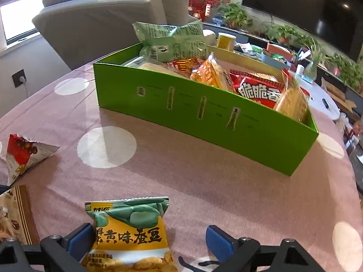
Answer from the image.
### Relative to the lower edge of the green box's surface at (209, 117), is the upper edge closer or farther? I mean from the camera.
Closer.

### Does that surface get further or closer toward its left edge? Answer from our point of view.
Further.

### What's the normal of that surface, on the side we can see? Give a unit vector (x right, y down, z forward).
[-0.36, 0.54, -0.76]

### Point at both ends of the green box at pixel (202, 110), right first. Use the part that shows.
(308, 159) and (89, 80)

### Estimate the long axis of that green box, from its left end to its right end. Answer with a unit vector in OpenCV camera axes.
[0.92, 0.34, -0.20]

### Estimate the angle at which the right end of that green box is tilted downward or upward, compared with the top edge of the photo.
Down by 20 deg.

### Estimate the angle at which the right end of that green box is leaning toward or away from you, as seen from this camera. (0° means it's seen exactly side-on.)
Toward by 12 deg.

